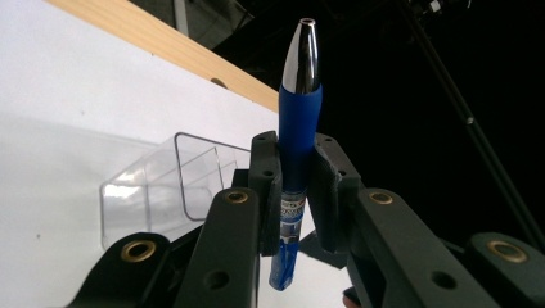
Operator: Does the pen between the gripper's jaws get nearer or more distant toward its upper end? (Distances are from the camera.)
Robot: Nearer.
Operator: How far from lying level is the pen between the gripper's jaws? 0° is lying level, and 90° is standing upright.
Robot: 36 degrees.
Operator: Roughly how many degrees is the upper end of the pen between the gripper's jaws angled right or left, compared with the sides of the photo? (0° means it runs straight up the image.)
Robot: Right by 4 degrees.
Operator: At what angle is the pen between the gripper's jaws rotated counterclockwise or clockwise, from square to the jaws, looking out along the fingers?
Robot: Clockwise by 1 degree.
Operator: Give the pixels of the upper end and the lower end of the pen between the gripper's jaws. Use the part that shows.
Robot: [306, 18] and [286, 290]
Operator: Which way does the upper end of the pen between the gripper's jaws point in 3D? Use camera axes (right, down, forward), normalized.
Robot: (0.02, -0.86, -0.51)
